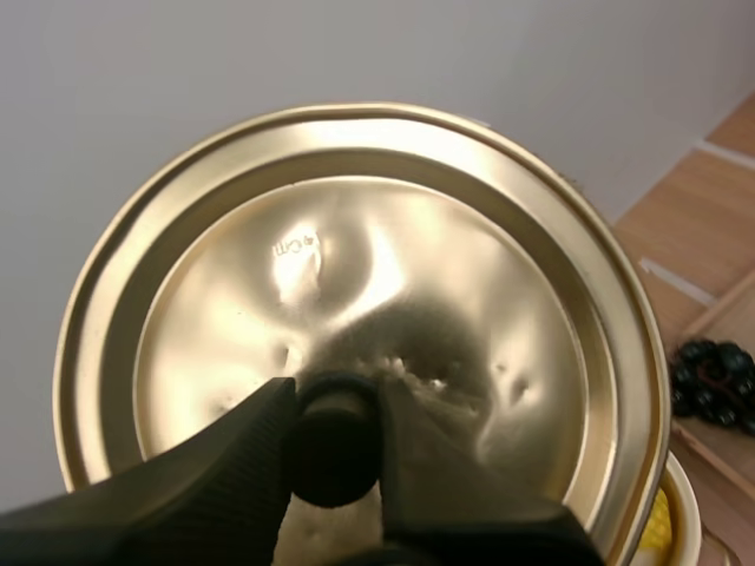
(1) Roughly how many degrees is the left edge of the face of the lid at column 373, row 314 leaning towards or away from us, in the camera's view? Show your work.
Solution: Normal (right, down, forward): (-0.06, -0.05, -1.00)
Result: 4 degrees away
